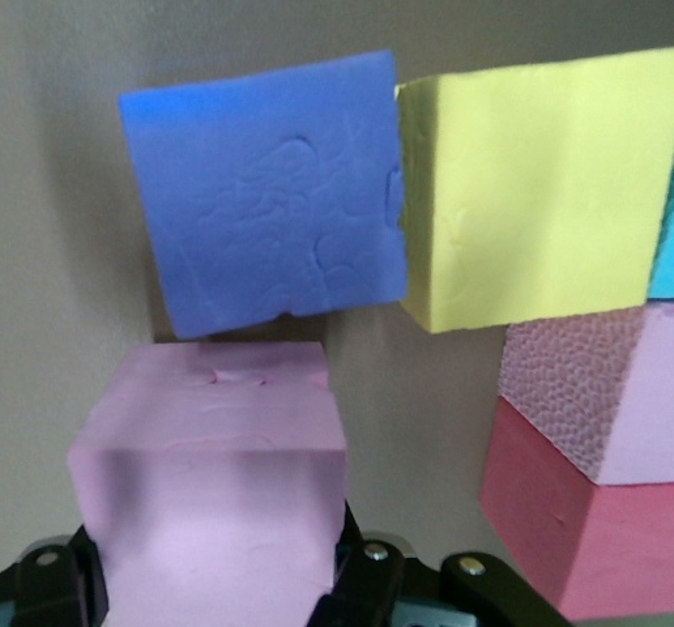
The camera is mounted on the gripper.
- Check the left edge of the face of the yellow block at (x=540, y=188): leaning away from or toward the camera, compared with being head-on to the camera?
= toward
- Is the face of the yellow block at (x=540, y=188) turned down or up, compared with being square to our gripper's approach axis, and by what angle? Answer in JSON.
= {"direction": "down", "degrees": 16}
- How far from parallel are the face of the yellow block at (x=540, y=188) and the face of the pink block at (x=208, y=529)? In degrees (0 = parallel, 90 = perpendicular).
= 5 degrees
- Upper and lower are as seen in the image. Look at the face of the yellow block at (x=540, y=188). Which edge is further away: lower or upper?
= the lower edge
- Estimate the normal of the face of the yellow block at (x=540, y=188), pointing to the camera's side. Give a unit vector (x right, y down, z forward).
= (0.22, 0.38, -0.90)
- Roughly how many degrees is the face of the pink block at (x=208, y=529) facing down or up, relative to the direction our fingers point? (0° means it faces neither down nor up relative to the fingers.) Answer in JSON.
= {"direction": "down", "degrees": 14}
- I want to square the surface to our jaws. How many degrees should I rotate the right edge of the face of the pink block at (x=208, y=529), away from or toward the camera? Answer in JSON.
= {"turn": "away", "degrees": 1}
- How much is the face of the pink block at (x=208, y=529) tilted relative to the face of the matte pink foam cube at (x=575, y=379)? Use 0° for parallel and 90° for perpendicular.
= 86 degrees
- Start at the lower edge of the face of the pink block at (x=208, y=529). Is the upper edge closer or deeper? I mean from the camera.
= closer
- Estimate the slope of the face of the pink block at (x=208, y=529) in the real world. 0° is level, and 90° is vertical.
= 5 degrees
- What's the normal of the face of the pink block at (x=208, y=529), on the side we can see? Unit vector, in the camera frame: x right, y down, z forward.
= (0.14, 0.35, -0.93)
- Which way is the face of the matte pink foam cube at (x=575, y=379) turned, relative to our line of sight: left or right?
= left
